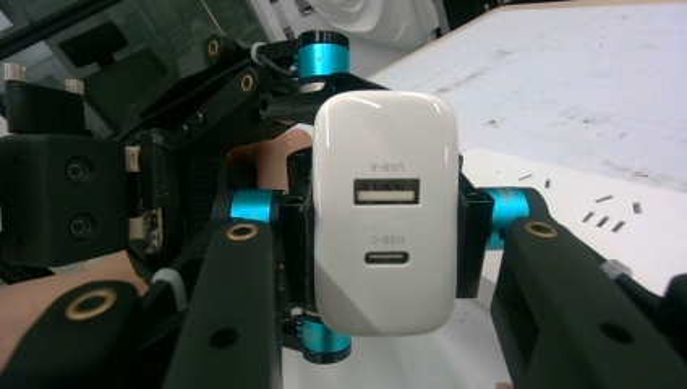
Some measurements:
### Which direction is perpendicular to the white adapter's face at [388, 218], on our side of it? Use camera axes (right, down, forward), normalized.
[0.03, 0.04, -1.00]

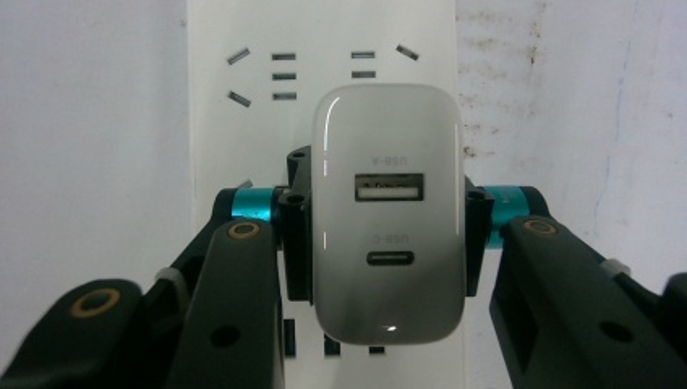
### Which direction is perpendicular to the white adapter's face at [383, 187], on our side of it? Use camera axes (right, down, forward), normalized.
[-0.06, -0.01, -1.00]

